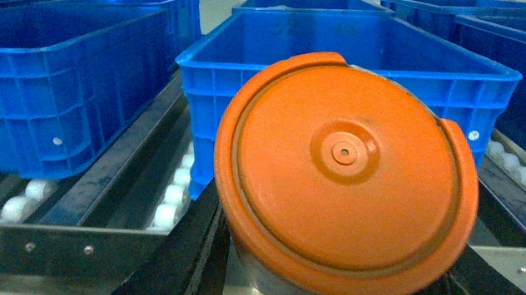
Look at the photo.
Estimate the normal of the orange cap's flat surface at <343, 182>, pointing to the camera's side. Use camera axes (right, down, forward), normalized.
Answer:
x=-0.01, y=-0.11, z=-0.99
